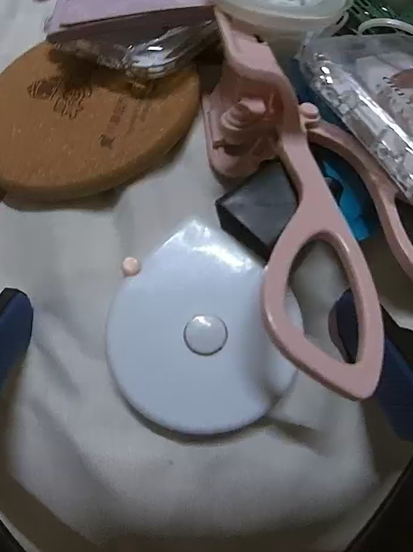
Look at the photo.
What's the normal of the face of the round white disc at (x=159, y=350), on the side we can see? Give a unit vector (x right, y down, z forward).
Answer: x=-0.09, y=-0.24, z=-0.97
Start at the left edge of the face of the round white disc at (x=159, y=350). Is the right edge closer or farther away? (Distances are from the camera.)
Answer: Closer.
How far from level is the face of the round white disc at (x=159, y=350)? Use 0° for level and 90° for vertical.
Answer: 5 deg.
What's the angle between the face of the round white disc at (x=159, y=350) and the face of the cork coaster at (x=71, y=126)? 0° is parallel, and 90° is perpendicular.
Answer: 4 deg.
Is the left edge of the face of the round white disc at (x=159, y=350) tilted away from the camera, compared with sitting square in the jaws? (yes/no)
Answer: Yes.
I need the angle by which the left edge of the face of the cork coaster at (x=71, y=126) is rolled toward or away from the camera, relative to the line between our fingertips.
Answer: Away from the camera by 6 deg.
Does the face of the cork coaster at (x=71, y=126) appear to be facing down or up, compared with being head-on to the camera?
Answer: Up.
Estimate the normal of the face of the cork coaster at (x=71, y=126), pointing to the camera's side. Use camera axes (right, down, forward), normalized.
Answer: x=-0.03, y=-0.27, z=-0.96
